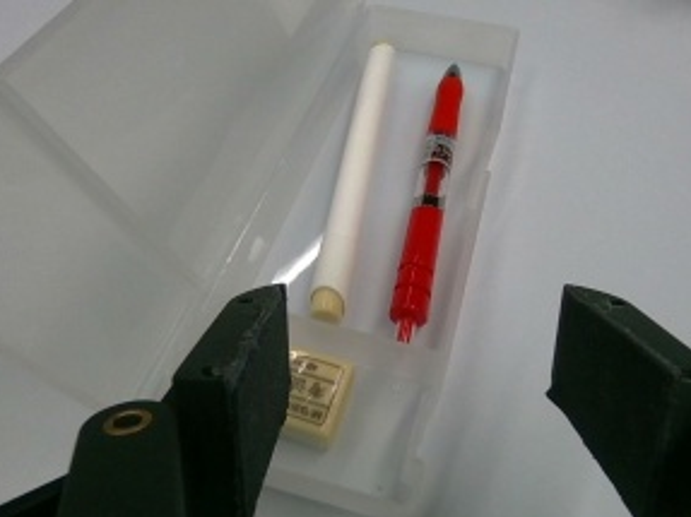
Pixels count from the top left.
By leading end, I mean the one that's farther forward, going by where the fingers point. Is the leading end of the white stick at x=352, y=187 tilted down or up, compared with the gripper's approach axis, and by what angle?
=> 38 deg up
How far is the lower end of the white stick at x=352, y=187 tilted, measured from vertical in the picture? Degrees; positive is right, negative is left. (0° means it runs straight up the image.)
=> -12
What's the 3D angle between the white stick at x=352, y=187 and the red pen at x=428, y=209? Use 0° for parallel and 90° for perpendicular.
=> 4 deg
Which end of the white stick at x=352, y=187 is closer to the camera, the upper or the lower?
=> Lower
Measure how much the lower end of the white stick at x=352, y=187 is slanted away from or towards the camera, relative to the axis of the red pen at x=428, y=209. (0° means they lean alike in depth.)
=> 0 deg
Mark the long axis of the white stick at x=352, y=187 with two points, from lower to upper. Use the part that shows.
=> x=323, y=320 and x=383, y=43
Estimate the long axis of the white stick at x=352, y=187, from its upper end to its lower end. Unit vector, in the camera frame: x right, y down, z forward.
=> (-0.16, 0.79, -0.60)
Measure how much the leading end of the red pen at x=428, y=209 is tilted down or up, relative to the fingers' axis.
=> 37 deg up
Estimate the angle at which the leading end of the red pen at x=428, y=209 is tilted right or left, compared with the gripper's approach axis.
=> 14 deg right
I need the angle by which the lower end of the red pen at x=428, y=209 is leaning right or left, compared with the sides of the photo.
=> 11 deg left
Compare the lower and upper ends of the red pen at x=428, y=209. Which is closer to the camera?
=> Lower
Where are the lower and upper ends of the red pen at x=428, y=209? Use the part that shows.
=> x=403, y=341 and x=455, y=65
